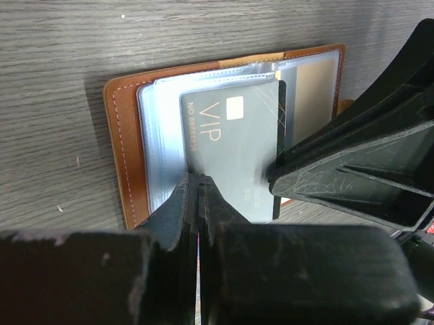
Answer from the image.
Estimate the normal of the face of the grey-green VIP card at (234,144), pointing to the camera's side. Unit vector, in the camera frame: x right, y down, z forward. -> [0.48, 0.35, -0.81]
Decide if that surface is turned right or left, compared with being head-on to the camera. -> right
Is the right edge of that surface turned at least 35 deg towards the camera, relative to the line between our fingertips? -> no
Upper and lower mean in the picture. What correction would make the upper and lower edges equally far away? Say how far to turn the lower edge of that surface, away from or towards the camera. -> turn it towards the camera by 20 deg
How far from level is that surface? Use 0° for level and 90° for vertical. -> 7 deg
